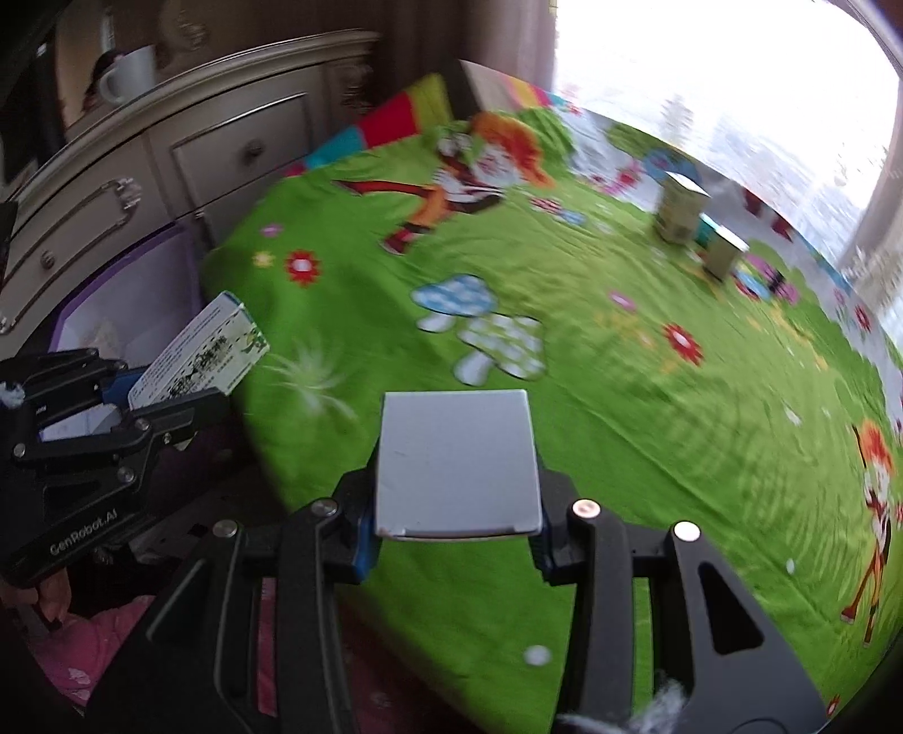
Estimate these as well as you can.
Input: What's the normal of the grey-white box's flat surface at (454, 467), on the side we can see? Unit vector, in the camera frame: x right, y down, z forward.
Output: (-0.05, -0.54, -0.84)
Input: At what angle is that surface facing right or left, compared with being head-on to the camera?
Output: 2 degrees left
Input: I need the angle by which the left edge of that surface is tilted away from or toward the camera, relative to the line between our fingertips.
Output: 2 degrees away from the camera
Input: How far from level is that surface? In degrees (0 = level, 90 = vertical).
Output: 6 degrees
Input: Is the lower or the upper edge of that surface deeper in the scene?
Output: The upper edge
